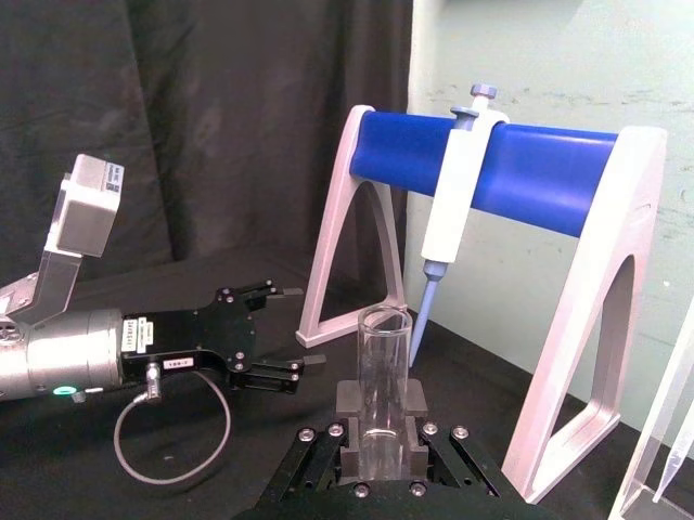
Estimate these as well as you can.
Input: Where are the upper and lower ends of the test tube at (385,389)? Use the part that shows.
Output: (387,306) and (383,481)
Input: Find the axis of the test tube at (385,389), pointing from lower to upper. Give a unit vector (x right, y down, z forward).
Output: [0.00, -0.98, -0.21]
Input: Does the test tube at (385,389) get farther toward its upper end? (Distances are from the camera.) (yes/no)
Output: no
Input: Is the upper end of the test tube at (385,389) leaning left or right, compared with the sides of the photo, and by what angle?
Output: right by 1°
